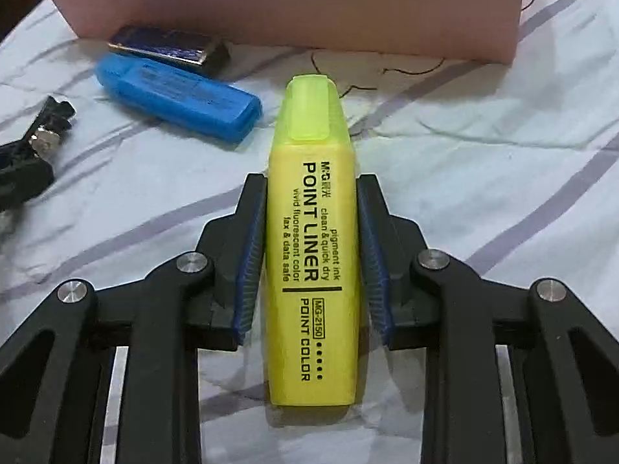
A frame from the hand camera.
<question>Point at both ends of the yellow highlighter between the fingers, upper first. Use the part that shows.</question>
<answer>(312,75) and (308,406)</answer>
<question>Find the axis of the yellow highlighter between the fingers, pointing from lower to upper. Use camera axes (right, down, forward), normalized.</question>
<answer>[0.01, -0.98, 0.21]</answer>
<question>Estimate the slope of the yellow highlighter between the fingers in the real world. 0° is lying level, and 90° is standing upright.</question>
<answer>11°</answer>
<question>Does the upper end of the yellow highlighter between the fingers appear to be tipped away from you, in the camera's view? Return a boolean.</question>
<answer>true</answer>
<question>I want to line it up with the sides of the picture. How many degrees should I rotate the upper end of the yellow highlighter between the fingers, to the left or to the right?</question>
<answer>turn it 1° left</answer>
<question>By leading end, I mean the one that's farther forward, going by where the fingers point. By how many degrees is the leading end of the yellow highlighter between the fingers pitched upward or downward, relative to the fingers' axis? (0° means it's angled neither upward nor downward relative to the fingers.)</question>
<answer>42° up</answer>
